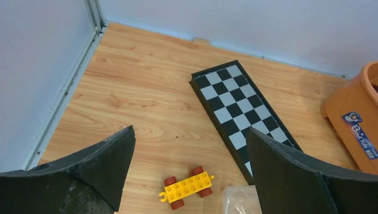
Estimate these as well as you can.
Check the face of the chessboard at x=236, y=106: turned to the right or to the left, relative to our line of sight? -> right
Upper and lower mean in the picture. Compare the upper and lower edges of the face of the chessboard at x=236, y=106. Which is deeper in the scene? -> upper
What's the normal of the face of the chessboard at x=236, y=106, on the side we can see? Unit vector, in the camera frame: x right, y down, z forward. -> [0.16, -0.46, -0.87]
